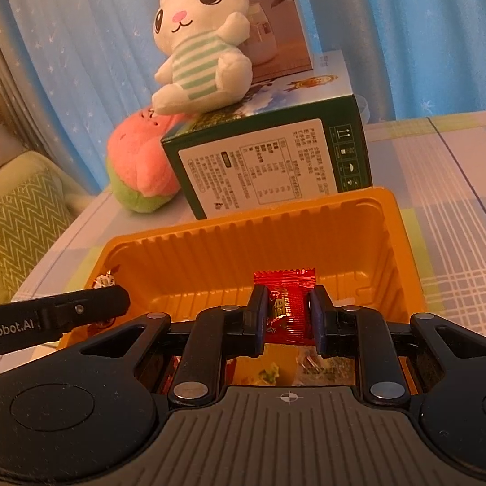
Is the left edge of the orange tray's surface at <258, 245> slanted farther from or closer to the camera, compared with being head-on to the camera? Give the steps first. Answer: Normal (right, down, forward): x=-0.22, y=0.53, z=-0.82
Result: farther
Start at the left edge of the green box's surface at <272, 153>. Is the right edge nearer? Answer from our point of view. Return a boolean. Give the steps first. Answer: Normal (right, down, forward): x=-0.23, y=0.63, z=-0.74
Result: true
